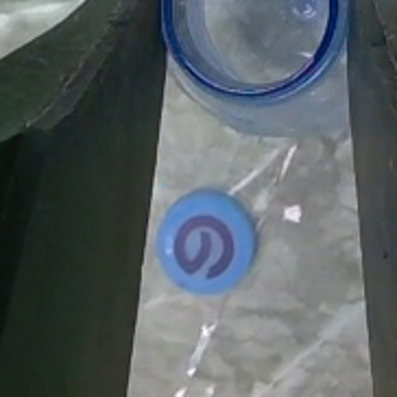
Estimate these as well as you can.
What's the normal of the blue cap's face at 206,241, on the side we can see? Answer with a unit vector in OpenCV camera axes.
[-0.14, 0.20, -0.97]

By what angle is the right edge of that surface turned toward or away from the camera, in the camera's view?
Toward by 8 degrees

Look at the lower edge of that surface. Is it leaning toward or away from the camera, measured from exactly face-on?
Away

